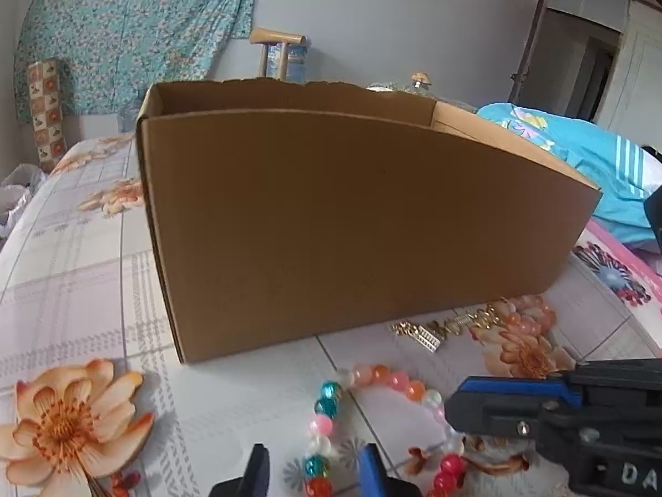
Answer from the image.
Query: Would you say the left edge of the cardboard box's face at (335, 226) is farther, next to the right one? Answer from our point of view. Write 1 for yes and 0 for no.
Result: 0
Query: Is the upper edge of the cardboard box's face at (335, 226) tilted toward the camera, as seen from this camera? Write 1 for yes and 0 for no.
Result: 1
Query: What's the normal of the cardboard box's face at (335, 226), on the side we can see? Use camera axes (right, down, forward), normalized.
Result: [0.40, 0.55, -0.73]
